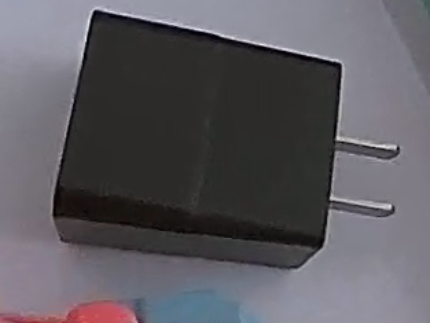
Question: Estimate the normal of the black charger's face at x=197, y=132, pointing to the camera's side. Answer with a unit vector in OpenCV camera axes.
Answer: [0.13, -0.24, -0.96]

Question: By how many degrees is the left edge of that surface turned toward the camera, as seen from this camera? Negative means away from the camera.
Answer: 7

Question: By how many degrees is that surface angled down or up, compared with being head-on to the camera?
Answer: Up by 16 degrees.

